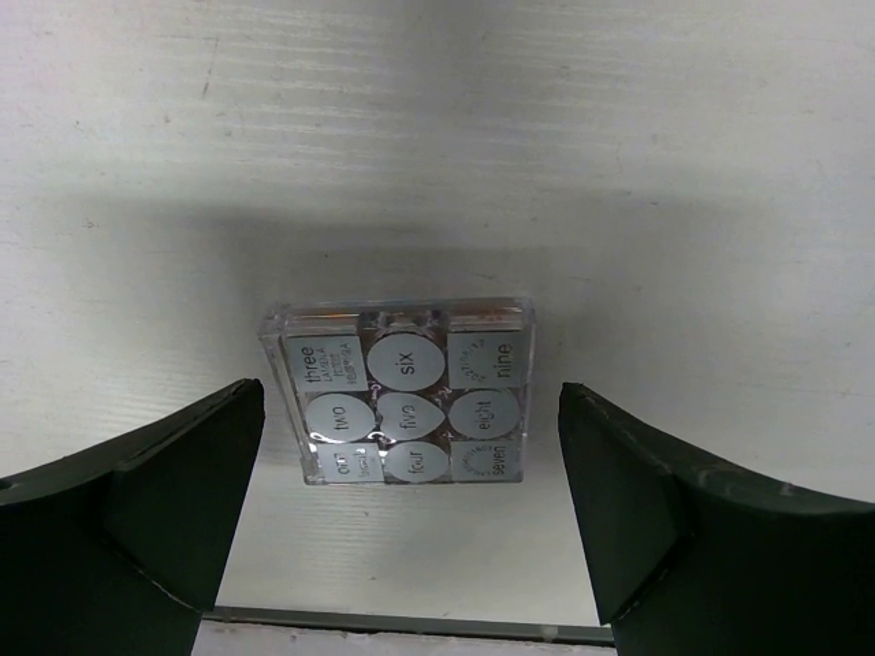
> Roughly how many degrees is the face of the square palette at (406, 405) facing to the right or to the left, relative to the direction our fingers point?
0 deg
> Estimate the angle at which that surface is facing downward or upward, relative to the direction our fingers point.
Upward by 11 deg
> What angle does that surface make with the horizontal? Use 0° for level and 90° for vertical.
2 deg
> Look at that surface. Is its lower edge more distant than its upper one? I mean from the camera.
Yes
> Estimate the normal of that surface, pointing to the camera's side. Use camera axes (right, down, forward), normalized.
(0.01, 0.63, -0.78)
